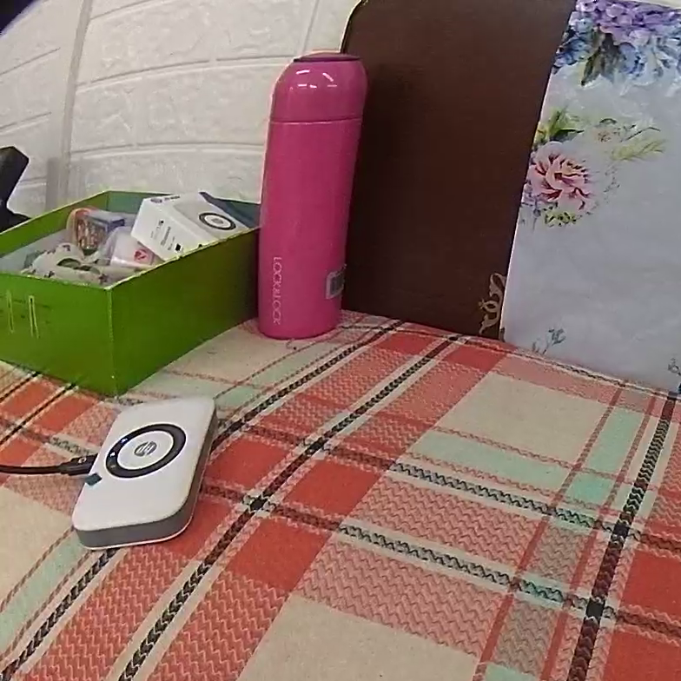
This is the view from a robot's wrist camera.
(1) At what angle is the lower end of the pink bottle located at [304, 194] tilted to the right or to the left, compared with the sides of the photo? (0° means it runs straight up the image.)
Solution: left by 8 degrees
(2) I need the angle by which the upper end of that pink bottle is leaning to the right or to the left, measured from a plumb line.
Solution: right by 2 degrees
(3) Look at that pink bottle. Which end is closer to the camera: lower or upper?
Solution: upper
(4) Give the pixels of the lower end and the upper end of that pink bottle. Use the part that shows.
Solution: [292, 339] and [333, 52]
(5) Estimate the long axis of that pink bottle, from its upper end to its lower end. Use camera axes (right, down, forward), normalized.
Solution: [-0.03, 0.91, 0.41]
